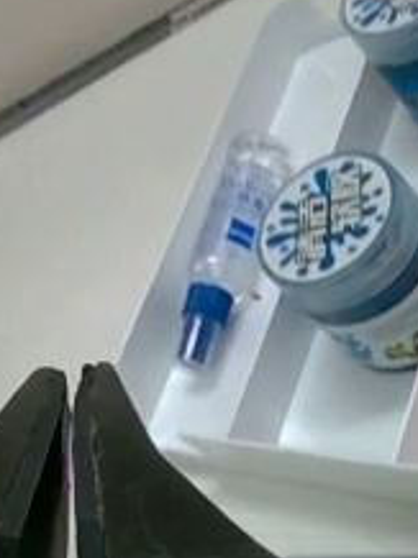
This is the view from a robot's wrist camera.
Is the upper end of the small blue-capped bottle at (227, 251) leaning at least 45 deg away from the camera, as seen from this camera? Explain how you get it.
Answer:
Ends: upper (264, 134); lower (189, 367)
Axis, lower to upper (right, down, forward): x=0.28, y=-0.87, z=0.39
Result: No.
